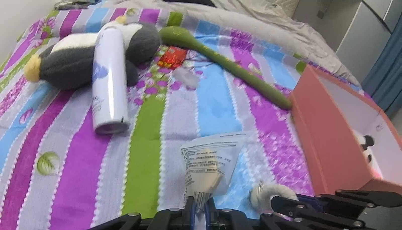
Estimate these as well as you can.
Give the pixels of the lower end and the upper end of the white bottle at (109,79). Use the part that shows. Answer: (112,133) and (111,26)
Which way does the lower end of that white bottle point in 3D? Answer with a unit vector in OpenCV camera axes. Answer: [0.23, 0.91, -0.34]
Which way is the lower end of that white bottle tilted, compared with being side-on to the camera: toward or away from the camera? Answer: Toward
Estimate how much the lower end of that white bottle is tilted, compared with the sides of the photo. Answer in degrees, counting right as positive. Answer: 0
